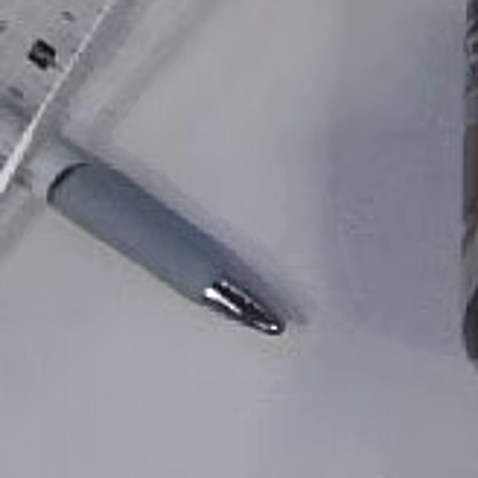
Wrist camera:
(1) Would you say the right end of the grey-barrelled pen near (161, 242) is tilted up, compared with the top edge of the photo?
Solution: nope
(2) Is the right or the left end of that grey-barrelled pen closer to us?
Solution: right
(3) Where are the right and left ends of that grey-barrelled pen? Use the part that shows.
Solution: (285, 329) and (28, 149)
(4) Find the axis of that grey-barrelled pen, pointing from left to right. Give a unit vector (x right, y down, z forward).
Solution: x=0.74, y=0.58, z=-0.35
